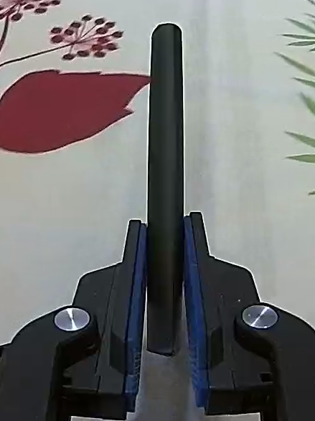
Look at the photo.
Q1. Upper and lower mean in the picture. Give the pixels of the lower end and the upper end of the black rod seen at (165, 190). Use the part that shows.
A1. (164, 355) and (166, 24)

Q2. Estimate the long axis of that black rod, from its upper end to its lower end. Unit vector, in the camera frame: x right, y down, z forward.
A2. (-0.01, 0.99, -0.15)

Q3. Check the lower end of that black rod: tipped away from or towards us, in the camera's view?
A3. towards us

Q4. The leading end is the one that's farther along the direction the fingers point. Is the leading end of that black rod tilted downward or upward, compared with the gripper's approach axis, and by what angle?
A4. 55 deg upward

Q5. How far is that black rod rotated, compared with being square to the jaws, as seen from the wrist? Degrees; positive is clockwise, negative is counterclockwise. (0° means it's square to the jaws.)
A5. 0

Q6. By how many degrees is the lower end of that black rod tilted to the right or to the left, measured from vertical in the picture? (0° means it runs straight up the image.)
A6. 0 deg

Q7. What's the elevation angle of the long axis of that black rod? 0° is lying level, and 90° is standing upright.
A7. 24 deg

